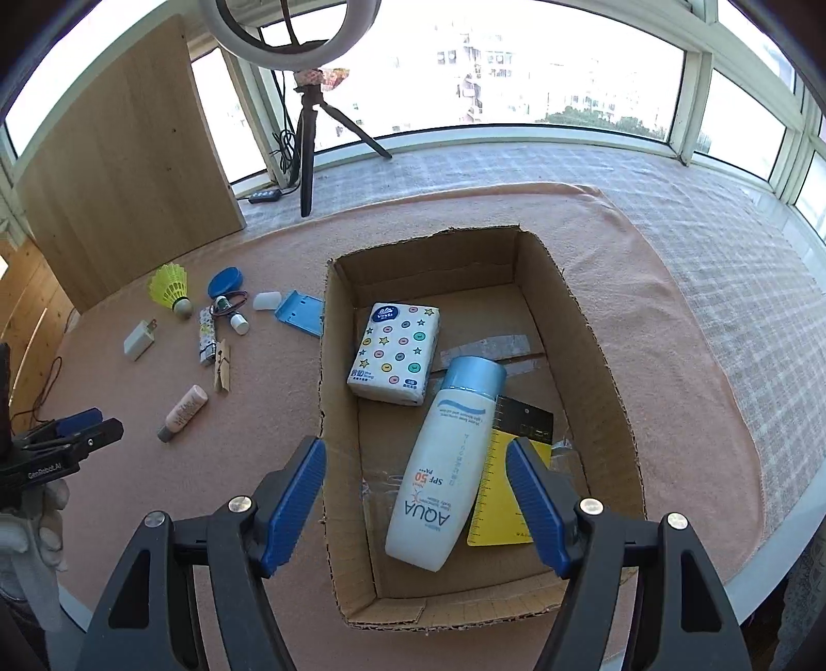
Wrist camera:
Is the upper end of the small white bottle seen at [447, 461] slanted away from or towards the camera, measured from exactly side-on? Away from the camera.
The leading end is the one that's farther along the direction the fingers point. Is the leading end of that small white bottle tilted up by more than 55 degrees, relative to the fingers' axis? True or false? False.
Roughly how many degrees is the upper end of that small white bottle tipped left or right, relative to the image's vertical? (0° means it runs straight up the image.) Right by 19 degrees.
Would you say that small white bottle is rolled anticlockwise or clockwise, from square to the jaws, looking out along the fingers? Clockwise.
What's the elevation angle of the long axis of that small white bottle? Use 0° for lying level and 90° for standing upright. 1 degree.
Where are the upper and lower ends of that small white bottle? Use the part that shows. [481, 357] and [409, 563]
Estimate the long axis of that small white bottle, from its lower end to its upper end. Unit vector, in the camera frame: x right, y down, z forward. x=0.35, y=-0.79, z=0.50
